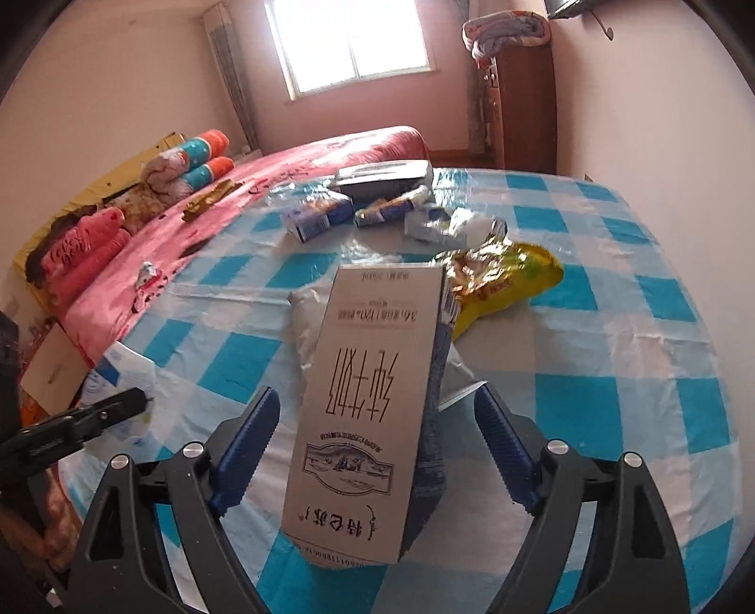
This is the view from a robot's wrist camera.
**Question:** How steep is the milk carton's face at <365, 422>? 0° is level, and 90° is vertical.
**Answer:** 23°

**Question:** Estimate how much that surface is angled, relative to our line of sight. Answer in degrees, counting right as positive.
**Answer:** -22

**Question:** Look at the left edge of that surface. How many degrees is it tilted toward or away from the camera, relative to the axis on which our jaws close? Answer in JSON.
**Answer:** {"direction": "away", "degrees": 20}

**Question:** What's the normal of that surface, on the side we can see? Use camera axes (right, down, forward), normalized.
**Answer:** x=-0.35, y=-0.40, z=-0.85

